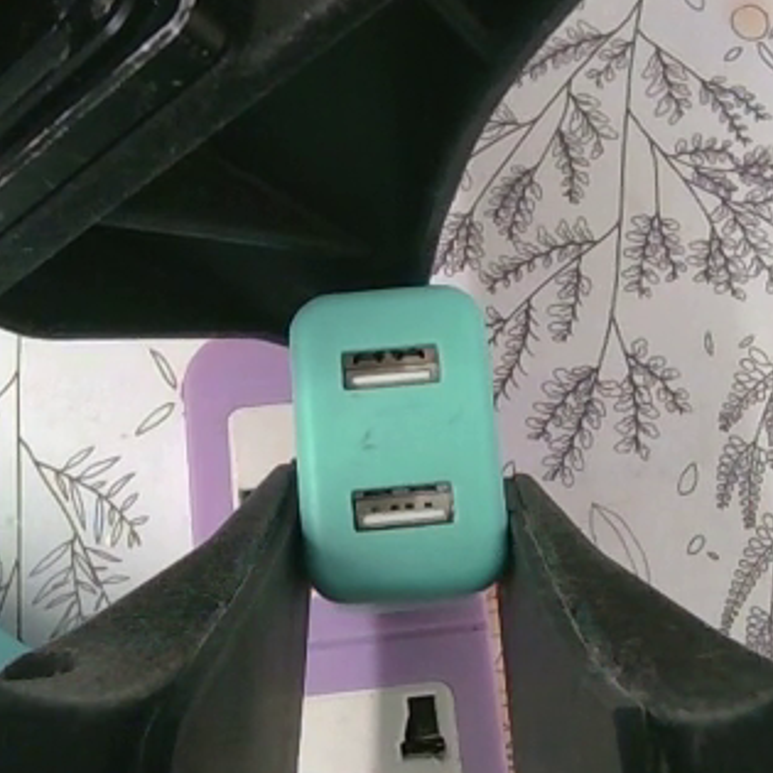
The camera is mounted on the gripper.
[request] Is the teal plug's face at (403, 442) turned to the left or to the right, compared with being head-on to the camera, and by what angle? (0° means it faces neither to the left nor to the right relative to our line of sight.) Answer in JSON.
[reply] {"direction": "left", "degrees": 3}
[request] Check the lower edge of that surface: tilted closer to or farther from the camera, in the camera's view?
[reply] Closer
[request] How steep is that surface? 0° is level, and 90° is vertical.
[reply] 3°
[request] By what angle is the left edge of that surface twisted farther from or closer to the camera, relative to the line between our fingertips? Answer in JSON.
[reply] {"direction": "farther", "degrees": 2}
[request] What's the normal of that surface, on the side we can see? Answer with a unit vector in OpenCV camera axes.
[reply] (-0.06, -0.24, -0.97)
